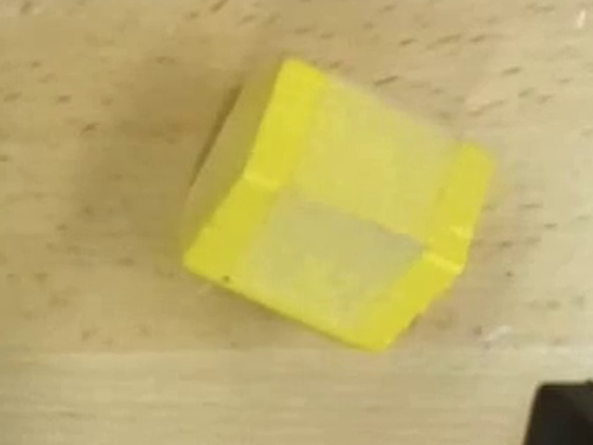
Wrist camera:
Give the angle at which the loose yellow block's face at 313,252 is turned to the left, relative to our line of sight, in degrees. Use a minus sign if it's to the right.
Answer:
8
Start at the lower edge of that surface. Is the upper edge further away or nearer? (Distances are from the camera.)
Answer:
nearer
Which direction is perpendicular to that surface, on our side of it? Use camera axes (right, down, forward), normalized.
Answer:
x=-0.11, y=0.63, z=-0.77
